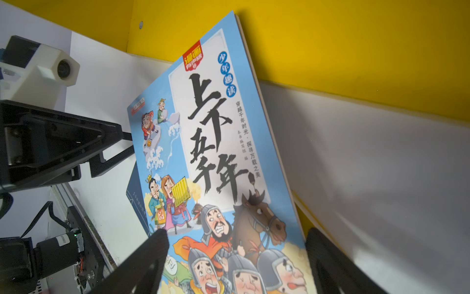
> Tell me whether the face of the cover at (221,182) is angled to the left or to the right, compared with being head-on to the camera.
left
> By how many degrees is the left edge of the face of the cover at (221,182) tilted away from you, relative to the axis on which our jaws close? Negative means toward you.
32
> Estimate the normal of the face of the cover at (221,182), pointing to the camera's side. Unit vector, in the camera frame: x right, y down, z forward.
[-0.53, 0.02, -0.85]
